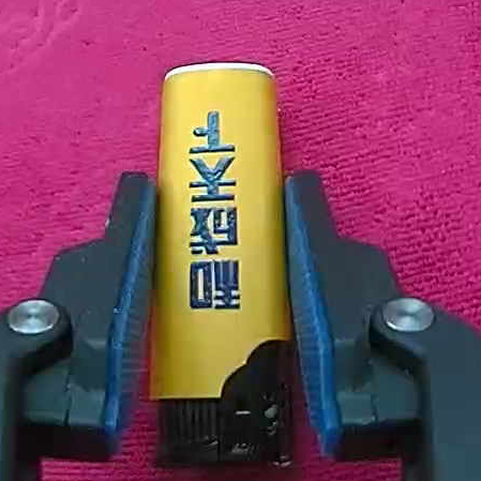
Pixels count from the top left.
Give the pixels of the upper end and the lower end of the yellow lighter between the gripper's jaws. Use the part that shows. x=217, y=63 and x=221, y=465
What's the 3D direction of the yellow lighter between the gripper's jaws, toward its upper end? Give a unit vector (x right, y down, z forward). [-0.02, -0.96, 0.27]
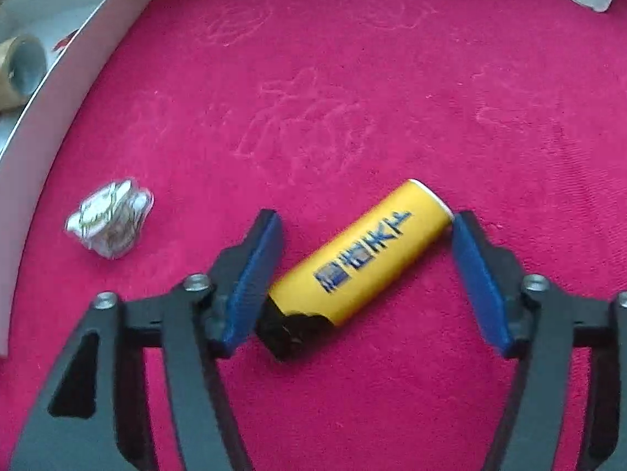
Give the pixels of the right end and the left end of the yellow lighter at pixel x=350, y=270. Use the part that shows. x=434, y=193 and x=262, y=341
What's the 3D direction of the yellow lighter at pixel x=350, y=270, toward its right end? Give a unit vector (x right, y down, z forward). [0.77, -0.62, 0.15]
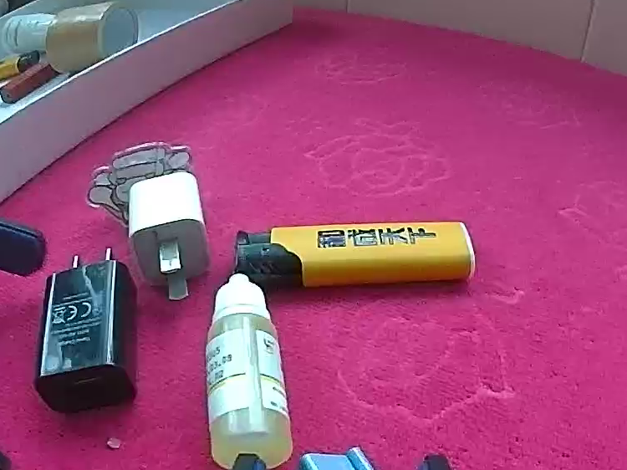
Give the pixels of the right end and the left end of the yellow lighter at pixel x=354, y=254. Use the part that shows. x=474, y=252 and x=234, y=259
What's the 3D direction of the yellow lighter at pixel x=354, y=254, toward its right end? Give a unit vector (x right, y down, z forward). [1.00, -0.04, -0.03]
